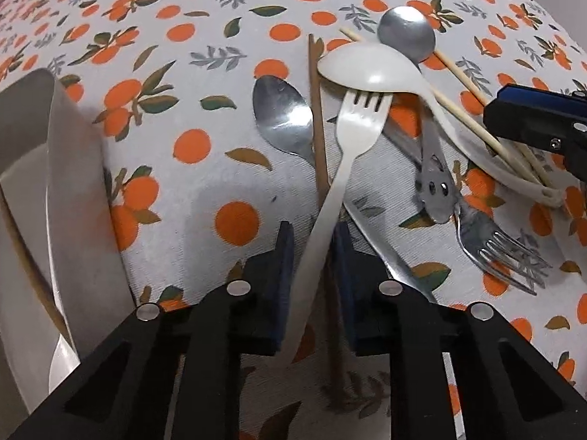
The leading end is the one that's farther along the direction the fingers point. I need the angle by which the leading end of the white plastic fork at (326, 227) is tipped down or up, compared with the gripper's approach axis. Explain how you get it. Ends: upper (369, 87); lower (278, 363)
Axis, lower to upper (right, down, forward): [0.34, -0.91, 0.26]
Fingers: [0.05, -0.46, 0.89]
Result: 45° up
